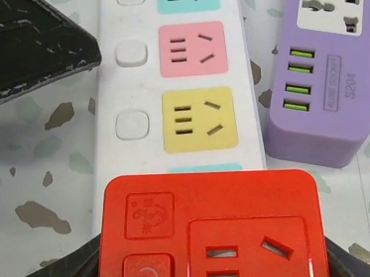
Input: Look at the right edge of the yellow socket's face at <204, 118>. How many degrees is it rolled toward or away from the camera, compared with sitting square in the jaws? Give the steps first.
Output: Normal (right, down, forward): x=-0.08, y=-0.44, z=-0.89
Line between the fingertips: x=1.00, y=-0.01, z=-0.09
Result: 0°
